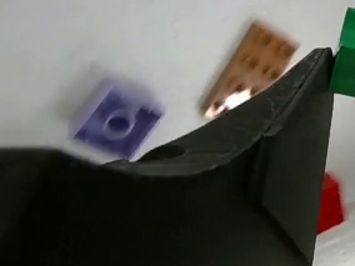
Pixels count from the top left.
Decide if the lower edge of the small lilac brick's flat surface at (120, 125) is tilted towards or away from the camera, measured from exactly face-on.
Away from the camera.
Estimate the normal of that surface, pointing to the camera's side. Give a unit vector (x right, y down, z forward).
[0.19, 0.30, -0.93]
